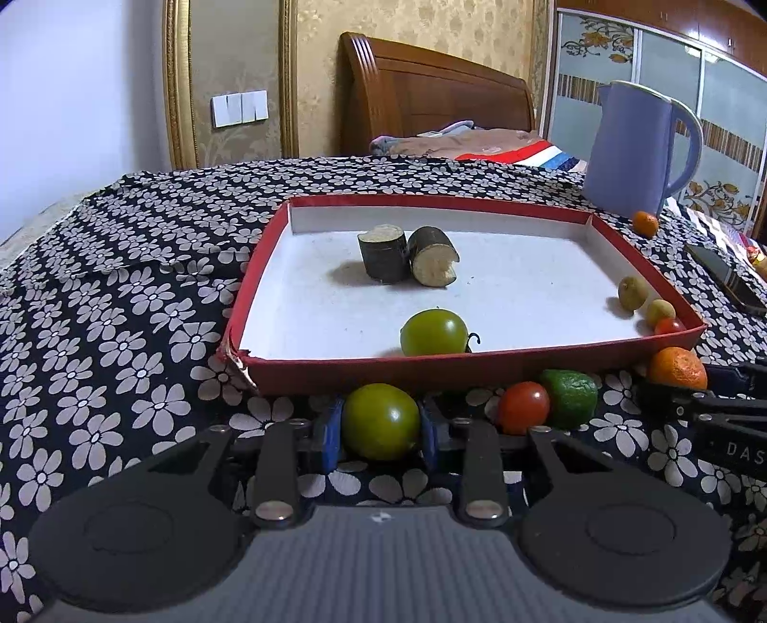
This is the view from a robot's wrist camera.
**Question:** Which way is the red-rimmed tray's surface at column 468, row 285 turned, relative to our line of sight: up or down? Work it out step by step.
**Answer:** Normal (right, down, forward): [0.05, -0.78, -0.62]
Result: Up

